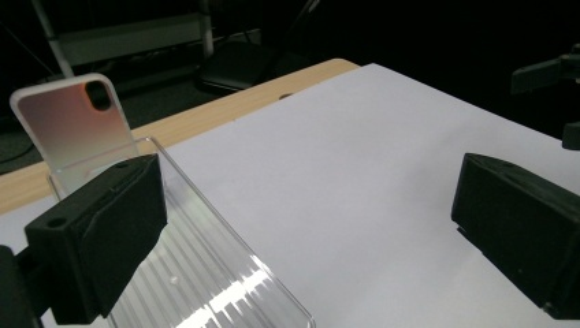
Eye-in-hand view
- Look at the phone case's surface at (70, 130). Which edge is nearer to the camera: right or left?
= Left
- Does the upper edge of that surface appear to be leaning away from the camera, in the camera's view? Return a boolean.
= False
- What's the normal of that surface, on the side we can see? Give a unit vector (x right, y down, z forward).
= [0.71, 0.46, -0.54]
